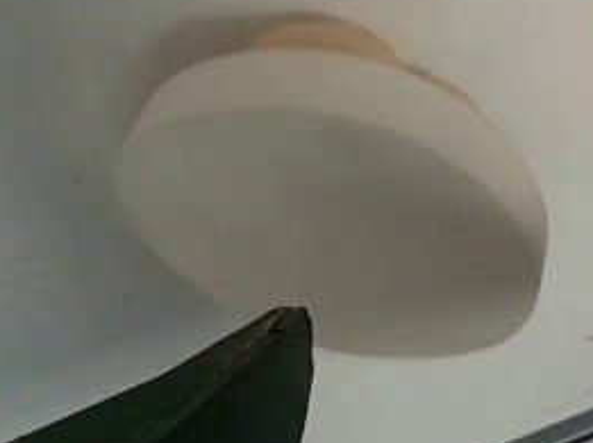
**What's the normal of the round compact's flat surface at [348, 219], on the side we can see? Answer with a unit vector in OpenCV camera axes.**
x=-0.27, y=0.72, z=-0.65

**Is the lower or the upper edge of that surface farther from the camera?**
the lower edge

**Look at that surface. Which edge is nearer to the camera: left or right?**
the right edge

